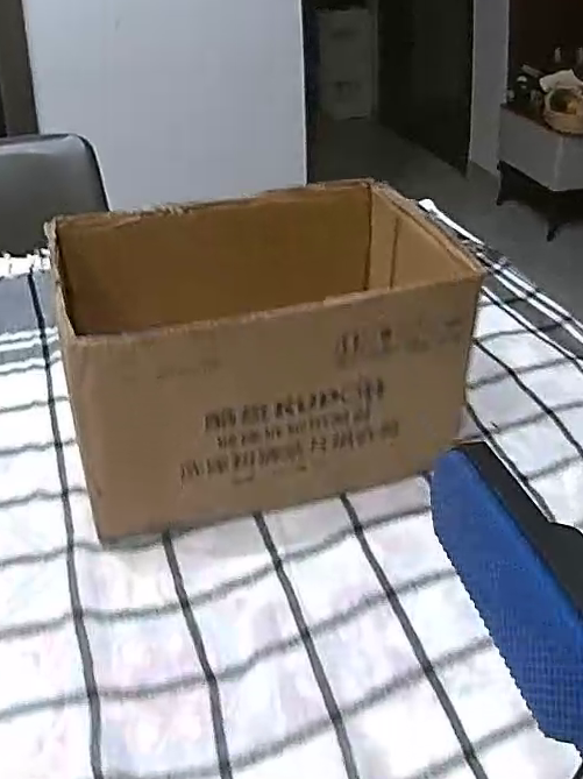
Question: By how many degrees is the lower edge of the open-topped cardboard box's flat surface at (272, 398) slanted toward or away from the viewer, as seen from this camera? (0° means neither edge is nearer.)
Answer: away by 40°

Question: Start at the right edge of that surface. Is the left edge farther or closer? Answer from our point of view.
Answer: closer

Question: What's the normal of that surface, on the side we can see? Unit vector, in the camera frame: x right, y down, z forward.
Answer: [0.32, 0.61, -0.73]

